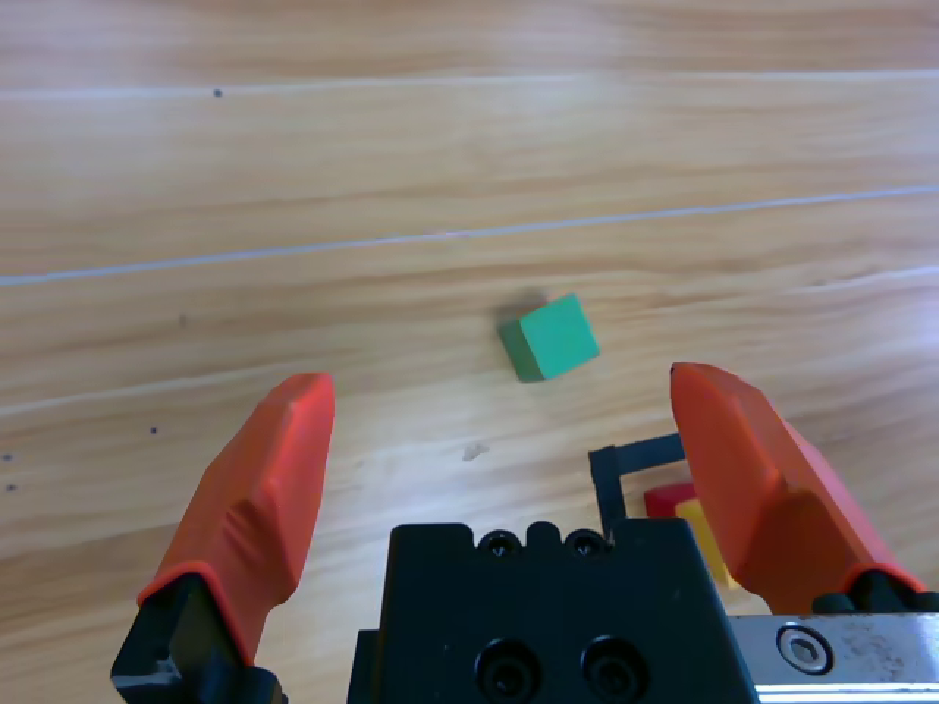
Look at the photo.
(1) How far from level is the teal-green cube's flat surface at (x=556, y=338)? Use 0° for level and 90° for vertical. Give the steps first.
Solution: Normal (right, down, forward): (0.24, -0.06, -0.97)
Up: (0.27, -0.06, -0.96)
Result: 1 deg
